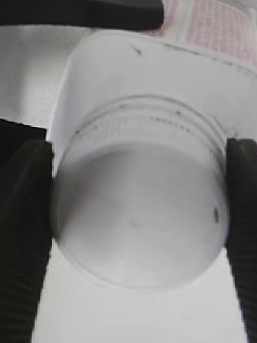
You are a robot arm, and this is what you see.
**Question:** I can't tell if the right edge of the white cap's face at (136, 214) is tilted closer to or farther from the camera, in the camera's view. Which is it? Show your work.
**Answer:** Normal (right, down, forward): x=-0.15, y=0.41, z=-0.90
Result: Closer to the camera

